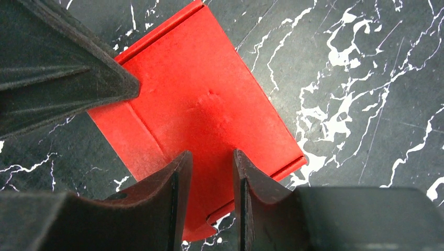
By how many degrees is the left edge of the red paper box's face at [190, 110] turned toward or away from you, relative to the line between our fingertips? 2° away from me
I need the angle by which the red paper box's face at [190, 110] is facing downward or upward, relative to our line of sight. 0°
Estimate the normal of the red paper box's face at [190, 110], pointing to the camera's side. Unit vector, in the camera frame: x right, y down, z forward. [-0.03, 0.07, -1.00]
